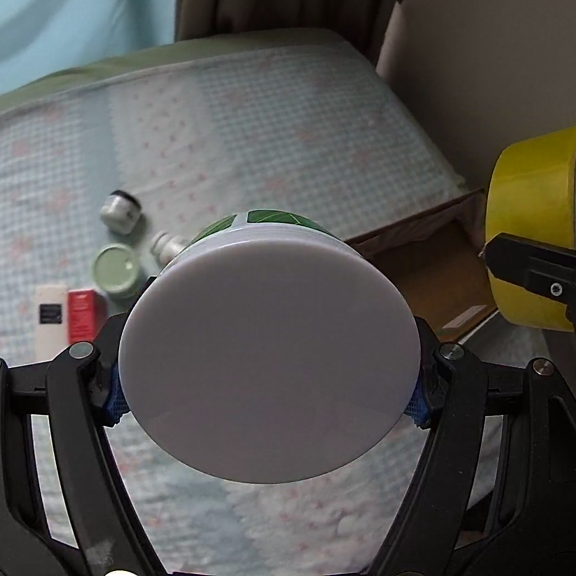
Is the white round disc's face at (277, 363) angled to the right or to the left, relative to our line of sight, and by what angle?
to the right by 6 deg
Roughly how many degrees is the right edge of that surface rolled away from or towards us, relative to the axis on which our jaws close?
away from us by 3 deg
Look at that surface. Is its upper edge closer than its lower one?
yes
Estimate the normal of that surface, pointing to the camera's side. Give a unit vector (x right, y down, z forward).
(0.12, 0.22, -0.97)
